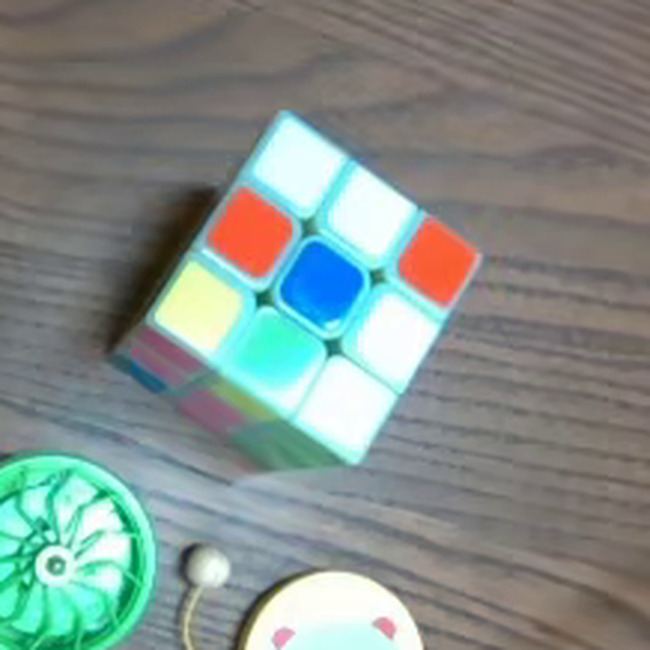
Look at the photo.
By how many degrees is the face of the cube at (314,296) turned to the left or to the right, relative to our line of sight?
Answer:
right by 20 degrees
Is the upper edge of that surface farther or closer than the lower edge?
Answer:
farther
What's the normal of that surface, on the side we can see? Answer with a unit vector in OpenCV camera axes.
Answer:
(0.34, -0.16, -0.93)
